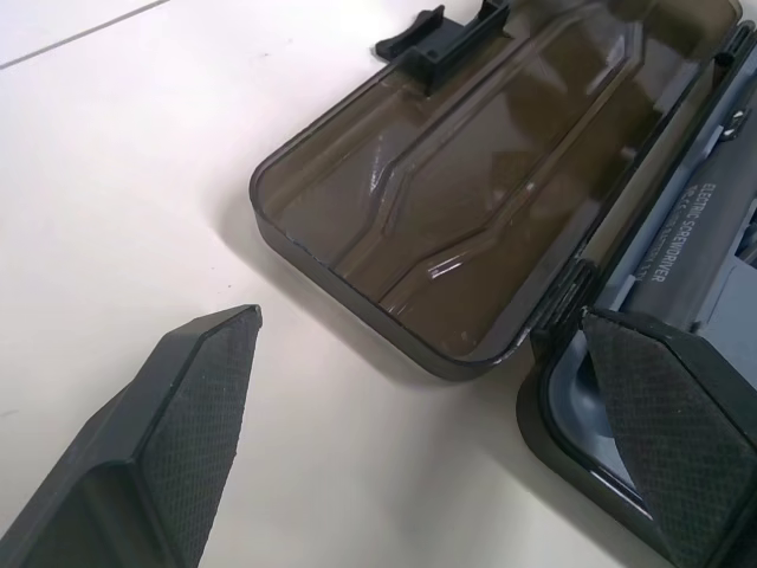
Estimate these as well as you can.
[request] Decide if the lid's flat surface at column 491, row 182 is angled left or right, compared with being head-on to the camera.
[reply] right
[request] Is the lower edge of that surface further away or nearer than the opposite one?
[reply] nearer
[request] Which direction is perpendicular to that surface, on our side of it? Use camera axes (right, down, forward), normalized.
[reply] [0.11, -0.45, -0.88]
